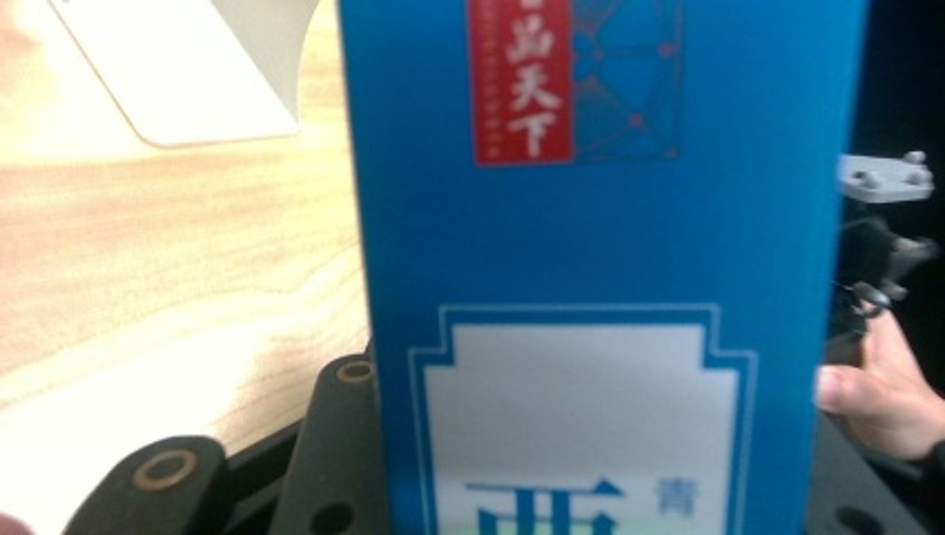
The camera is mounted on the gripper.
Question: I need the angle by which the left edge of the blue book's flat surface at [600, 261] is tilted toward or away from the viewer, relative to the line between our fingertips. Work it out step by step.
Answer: Normal (right, down, forward): [-0.13, 0.23, -0.96]
Line between the fingertips: [1.00, 0.00, 0.00]
Result: 8 deg away.

